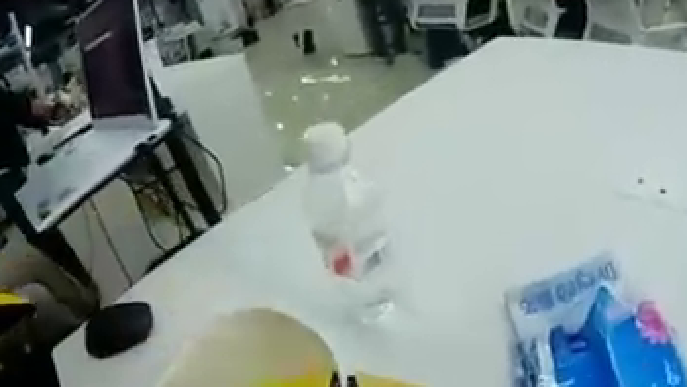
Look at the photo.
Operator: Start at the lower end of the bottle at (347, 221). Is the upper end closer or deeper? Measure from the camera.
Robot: Closer
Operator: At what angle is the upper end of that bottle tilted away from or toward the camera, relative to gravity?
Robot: 11° away
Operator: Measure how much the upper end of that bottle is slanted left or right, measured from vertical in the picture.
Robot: 15° left
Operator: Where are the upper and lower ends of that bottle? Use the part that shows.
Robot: (321, 123) and (374, 319)
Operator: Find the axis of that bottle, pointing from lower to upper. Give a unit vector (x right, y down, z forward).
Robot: [-0.24, -0.91, -0.33]
